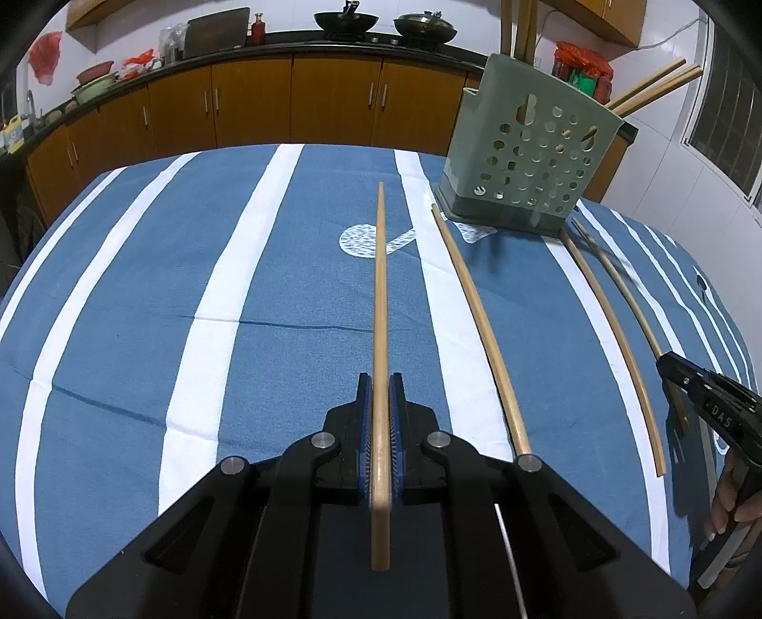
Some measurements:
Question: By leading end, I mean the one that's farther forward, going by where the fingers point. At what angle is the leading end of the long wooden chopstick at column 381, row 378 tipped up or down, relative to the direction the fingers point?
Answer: up by 34°

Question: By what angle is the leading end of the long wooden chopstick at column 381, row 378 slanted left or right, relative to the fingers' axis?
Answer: 0°

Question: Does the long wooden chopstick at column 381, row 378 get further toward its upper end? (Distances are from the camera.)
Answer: yes

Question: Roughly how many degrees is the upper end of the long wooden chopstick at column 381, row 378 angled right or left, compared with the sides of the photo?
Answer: 0°

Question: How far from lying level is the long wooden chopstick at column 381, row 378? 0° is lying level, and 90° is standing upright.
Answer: 2°

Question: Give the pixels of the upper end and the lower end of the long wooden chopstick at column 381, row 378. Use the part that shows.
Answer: column 380, row 182 and column 381, row 570

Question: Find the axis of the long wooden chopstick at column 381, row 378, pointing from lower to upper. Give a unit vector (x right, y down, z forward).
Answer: x=0.00, y=-0.76, z=0.65

